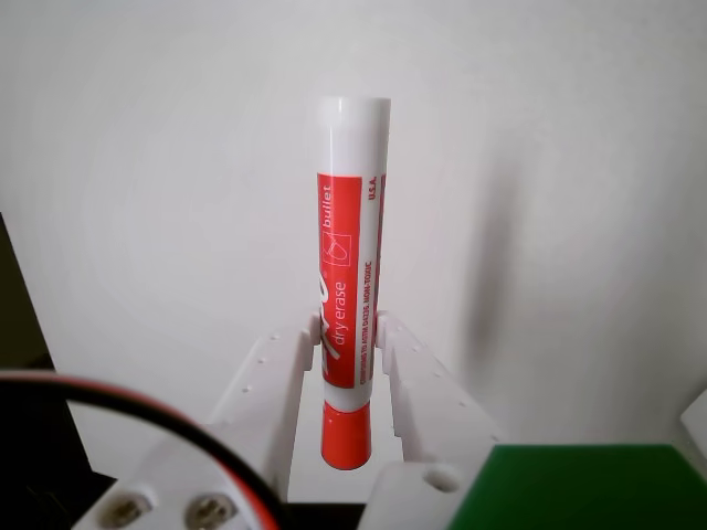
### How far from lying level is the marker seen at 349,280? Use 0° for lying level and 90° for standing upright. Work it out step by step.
Ends: upper 353,97; lower 345,468
Axis, lower to upper (right, down, forward): x=0.02, y=-0.92, z=-0.40
Up: x=-0.31, y=0.33, z=-0.89
Result: 3°

